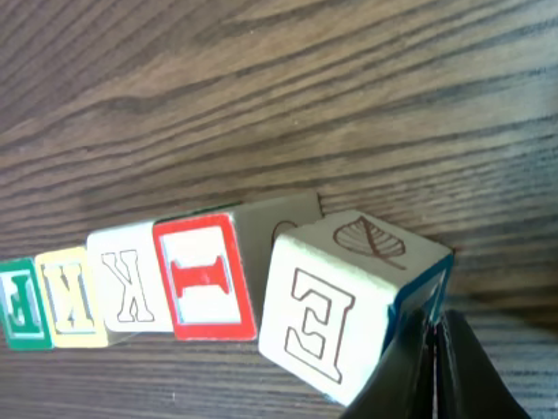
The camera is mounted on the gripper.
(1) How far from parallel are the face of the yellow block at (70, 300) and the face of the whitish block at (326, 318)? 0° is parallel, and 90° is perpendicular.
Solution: 3°
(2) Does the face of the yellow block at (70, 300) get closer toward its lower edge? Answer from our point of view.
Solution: No
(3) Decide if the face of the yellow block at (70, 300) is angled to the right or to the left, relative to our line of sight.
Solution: Left
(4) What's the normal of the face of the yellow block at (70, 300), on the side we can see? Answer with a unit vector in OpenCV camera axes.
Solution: (-0.68, 0.18, -0.71)
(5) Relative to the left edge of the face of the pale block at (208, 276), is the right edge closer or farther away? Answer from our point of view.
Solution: Closer
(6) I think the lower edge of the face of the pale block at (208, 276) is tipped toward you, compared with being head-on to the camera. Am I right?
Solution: No
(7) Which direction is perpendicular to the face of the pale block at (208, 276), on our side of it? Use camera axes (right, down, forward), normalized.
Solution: (-0.68, 0.17, -0.71)
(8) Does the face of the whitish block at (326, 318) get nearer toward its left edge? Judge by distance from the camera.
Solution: No
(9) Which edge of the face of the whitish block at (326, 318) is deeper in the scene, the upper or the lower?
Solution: Lower
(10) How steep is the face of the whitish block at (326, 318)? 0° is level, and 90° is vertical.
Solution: 3°
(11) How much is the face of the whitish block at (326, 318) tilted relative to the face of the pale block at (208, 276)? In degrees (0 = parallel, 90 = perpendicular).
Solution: 3°
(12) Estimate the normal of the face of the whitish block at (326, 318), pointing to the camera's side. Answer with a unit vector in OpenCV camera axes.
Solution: (-0.68, 0.13, -0.72)
